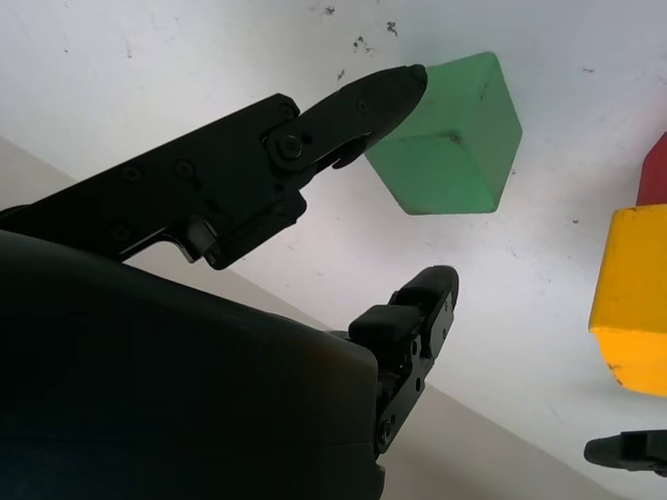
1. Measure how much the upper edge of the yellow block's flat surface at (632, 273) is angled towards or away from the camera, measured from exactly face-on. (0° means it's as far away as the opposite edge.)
34 degrees away from the camera.
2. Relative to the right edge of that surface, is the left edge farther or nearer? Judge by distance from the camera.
Farther.
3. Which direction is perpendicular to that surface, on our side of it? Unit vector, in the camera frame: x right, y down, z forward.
[-0.58, -0.59, -0.57]
